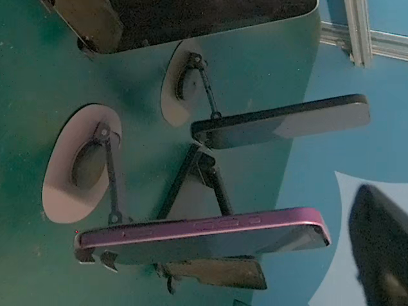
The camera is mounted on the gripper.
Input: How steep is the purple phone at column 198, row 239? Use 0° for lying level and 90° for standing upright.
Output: 62°
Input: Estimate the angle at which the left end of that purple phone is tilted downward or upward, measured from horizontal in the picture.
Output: 6° down
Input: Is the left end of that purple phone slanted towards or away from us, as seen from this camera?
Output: away
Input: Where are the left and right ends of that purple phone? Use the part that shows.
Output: column 74, row 252 and column 327, row 226
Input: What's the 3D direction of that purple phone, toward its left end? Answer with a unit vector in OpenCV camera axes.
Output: (-0.95, 0.16, 0.25)
